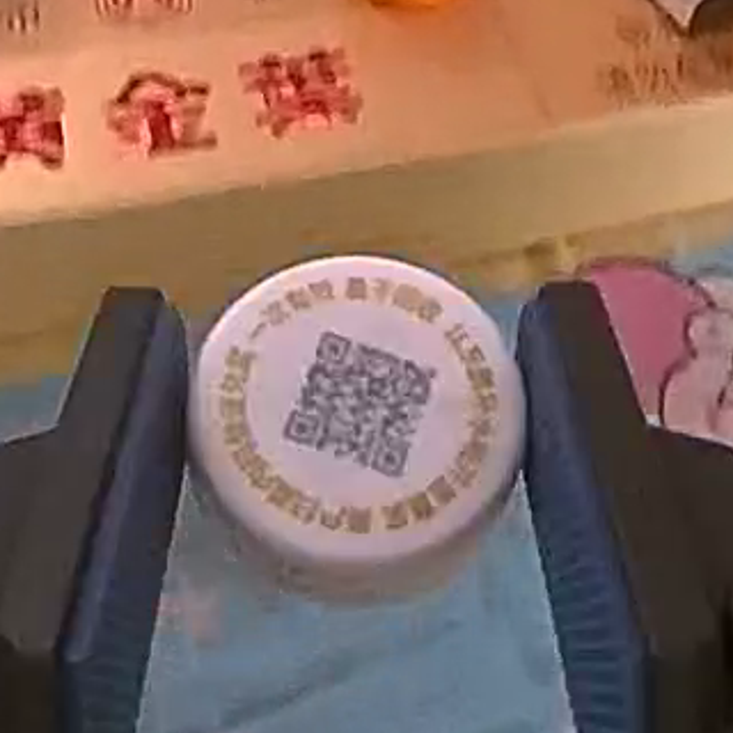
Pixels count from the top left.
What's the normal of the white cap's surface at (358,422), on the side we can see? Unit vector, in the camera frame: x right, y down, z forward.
[0.05, -0.35, -0.94]
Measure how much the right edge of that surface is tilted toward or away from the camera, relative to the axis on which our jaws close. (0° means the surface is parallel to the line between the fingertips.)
away by 2°
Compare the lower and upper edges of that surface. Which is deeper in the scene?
upper
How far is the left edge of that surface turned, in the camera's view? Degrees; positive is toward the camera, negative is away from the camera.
3
